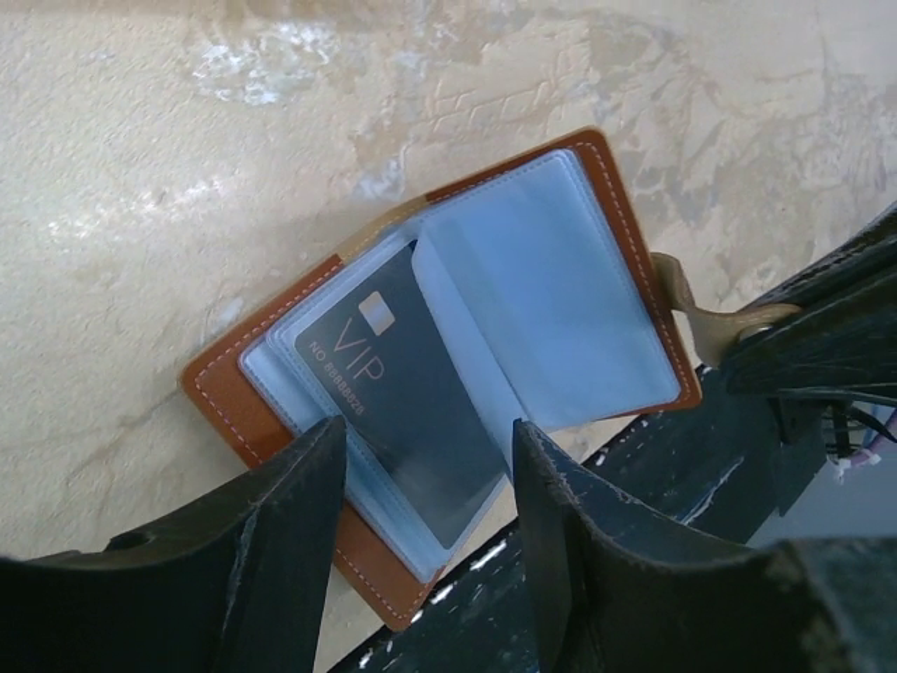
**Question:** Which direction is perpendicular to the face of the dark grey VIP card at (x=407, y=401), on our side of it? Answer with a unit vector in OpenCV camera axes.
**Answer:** (0.61, 0.00, -0.79)

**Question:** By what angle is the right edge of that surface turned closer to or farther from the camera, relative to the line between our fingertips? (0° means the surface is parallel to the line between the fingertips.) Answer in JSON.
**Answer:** {"direction": "farther", "degrees": 38}

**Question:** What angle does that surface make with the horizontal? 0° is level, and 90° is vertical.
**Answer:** 5 degrees

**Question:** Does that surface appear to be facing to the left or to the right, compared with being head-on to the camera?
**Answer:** Right

